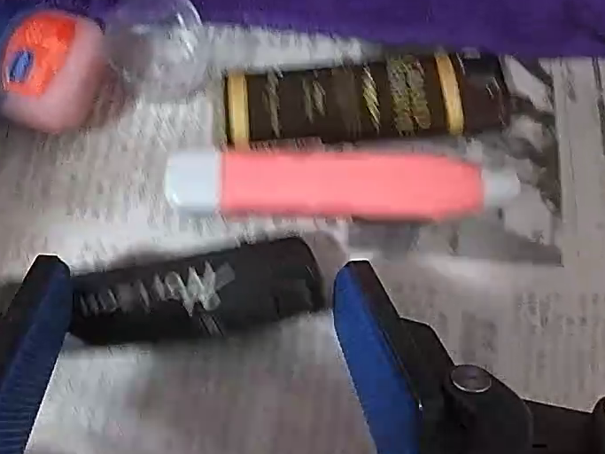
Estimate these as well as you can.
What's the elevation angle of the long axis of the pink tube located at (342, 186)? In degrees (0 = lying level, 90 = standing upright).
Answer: 0°
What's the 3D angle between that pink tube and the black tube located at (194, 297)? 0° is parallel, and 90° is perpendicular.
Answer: 14°
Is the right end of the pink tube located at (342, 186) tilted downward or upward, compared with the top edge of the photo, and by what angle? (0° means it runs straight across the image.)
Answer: 0°
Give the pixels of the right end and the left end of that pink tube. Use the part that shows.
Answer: (520, 185) and (164, 183)
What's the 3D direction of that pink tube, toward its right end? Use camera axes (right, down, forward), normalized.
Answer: (1.00, 0.02, 0.03)
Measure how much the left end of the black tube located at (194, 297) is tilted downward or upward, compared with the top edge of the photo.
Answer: down by 10°
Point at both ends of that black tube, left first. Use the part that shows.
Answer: (67, 317) and (320, 270)
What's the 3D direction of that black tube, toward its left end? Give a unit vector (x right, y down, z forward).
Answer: (-0.97, 0.21, -0.07)
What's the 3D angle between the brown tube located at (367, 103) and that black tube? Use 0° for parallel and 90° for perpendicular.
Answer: 8°
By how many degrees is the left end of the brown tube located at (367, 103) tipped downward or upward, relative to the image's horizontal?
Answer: down by 5°
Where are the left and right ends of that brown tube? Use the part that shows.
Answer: (221, 116) and (511, 92)
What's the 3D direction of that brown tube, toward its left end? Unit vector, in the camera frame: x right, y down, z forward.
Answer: (-1.00, 0.08, -0.04)
